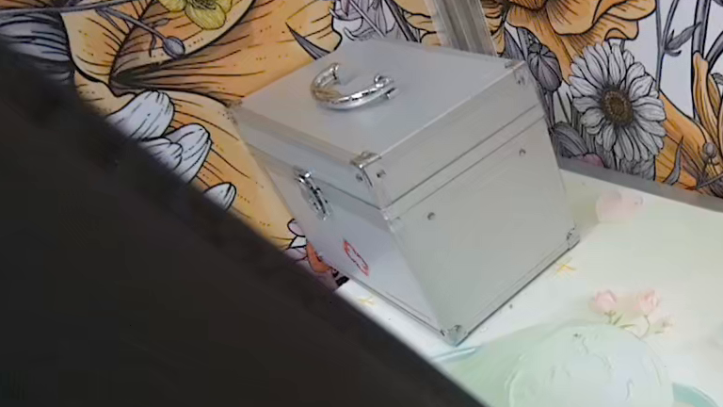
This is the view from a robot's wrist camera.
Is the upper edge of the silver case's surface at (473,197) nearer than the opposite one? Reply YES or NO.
YES
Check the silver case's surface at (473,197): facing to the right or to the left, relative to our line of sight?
To the right
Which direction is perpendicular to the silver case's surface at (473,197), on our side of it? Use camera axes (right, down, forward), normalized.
x=0.43, y=0.22, z=-0.88
